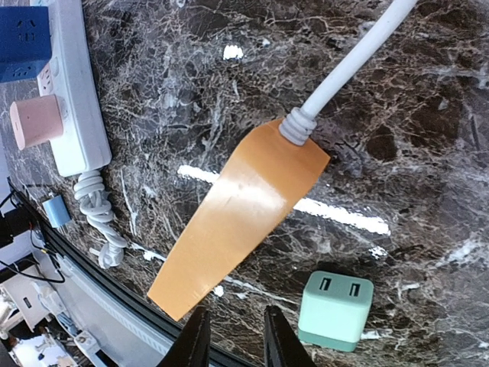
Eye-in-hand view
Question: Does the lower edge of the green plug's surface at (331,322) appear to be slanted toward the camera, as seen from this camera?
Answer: No.

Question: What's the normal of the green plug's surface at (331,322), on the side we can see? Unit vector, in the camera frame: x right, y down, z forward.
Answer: [-0.48, 0.27, -0.83]

